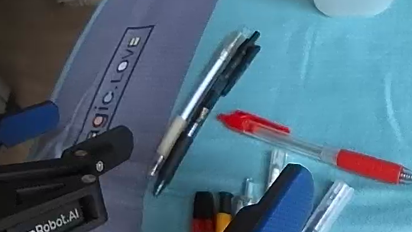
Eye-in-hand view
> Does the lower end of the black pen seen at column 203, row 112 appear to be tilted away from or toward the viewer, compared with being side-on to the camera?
Toward.
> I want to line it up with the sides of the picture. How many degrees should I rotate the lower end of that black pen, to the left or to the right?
Turn it 34 degrees right.
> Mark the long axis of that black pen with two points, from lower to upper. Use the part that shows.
column 153, row 194 and column 260, row 34
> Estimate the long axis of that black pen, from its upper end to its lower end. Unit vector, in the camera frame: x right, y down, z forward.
[-0.59, 0.79, -0.16]
